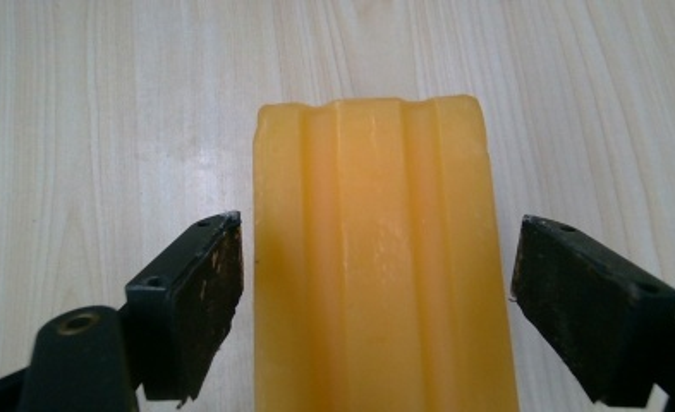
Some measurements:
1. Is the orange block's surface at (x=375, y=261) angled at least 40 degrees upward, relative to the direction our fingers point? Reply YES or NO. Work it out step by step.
Normal (right, down, forward): x=-0.01, y=-0.17, z=-0.99
Fingers: x=0.00, y=-0.31, z=0.95
Result: NO
